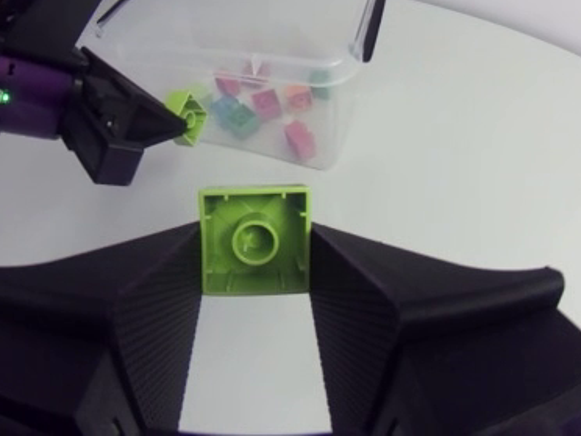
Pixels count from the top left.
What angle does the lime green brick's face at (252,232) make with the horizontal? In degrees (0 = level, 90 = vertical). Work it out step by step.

Normal (right, down, forward): x=0.11, y=0.09, z=-0.99
Up: x=-0.14, y=-0.41, z=-0.90
Result: 33°.

